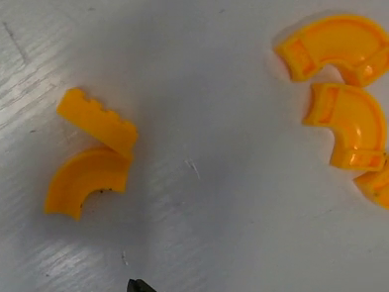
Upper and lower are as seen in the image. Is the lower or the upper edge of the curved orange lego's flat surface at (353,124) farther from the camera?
Lower.

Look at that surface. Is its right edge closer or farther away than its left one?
Farther away.

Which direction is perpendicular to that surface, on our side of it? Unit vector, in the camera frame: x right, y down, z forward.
[0.29, 0.13, -0.95]

